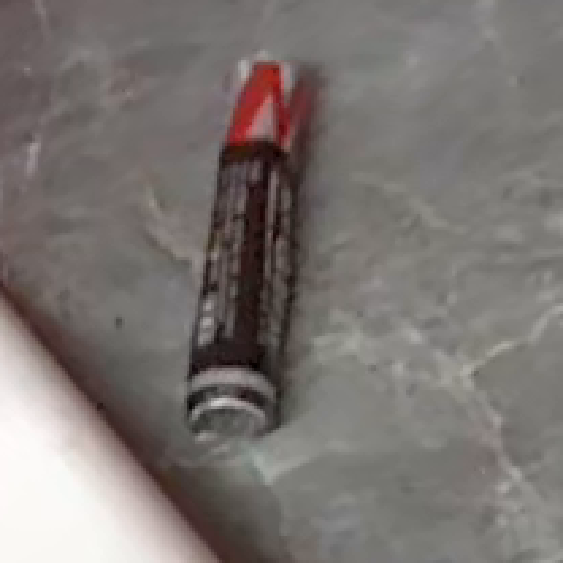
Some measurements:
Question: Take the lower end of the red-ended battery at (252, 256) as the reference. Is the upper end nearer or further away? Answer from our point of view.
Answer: Further away.

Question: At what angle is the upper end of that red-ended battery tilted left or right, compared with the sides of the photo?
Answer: Right by 8°.

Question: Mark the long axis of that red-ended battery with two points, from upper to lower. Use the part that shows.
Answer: (280, 61) and (225, 442)

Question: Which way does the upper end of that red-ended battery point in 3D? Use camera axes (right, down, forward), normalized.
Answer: [0.12, -0.84, 0.53]

